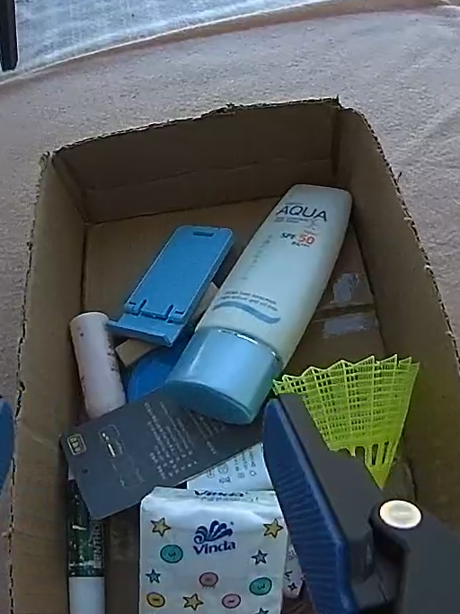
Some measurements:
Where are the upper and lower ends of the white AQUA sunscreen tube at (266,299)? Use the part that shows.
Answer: (325,180) and (202,416)
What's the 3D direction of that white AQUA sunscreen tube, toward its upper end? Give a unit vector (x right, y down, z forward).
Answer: x=0.42, y=-0.73, z=0.55
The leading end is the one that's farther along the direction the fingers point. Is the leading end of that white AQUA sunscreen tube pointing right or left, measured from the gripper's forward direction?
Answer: Right
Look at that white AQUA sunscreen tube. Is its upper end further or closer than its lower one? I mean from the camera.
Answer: Further
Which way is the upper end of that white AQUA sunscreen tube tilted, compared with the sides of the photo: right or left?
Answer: Right
